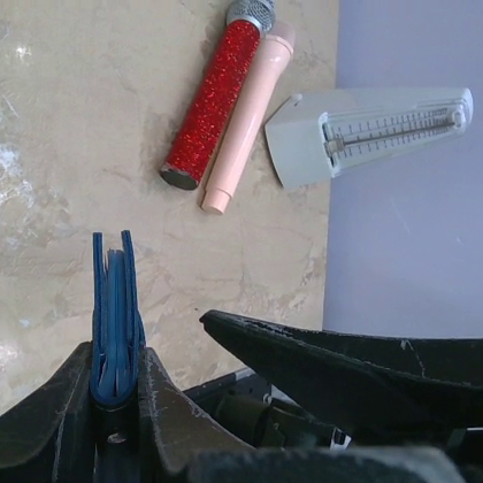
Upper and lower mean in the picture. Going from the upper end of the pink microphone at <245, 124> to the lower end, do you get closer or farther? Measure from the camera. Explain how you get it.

Ends: lower <211, 213>; upper <284, 22>
Axis, upper to lower (right, down, forward): x=-0.33, y=0.91, z=-0.23
Result: Closer

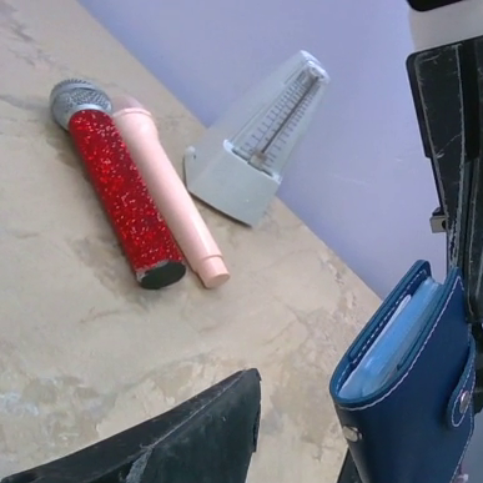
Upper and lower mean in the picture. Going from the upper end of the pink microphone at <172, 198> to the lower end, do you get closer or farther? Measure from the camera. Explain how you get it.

Ends: lower <219, 285>; upper <118, 97>
Axis, upper to lower (right, down, forward): x=0.42, y=0.80, z=-0.43
Result: Closer

